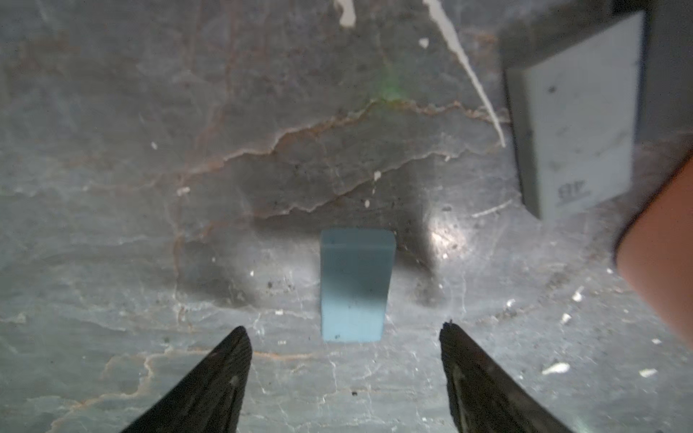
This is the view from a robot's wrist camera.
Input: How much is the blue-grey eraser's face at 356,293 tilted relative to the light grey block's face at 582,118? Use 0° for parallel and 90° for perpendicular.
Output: 6°
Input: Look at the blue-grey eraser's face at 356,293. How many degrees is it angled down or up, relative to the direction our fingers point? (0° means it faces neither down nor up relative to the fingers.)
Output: 2° down
